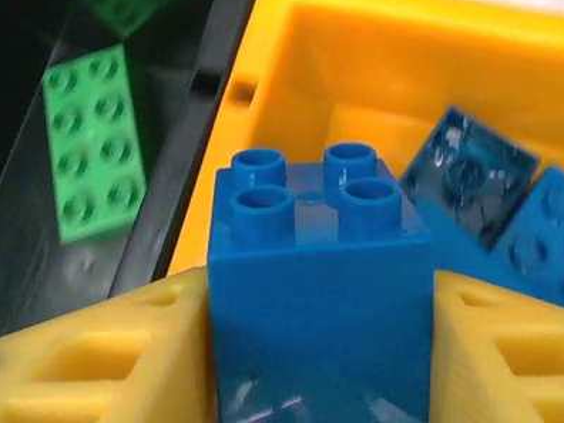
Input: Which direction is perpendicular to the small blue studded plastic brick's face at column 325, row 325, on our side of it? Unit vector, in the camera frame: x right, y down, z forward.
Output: x=0.04, y=0.45, z=-0.89
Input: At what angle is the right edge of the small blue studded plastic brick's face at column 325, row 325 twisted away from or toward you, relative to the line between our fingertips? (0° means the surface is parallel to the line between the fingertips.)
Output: 6 degrees away
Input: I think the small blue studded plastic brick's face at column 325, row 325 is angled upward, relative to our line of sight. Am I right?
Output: Nope
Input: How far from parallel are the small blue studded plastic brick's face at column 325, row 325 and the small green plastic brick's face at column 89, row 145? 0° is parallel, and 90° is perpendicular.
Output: 36 degrees
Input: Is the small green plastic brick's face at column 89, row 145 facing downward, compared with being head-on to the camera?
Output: Nope
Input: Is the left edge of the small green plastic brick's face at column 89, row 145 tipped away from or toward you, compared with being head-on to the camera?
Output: Away
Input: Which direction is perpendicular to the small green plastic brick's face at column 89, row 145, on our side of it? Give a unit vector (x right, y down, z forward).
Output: x=-0.18, y=-0.12, z=-0.98
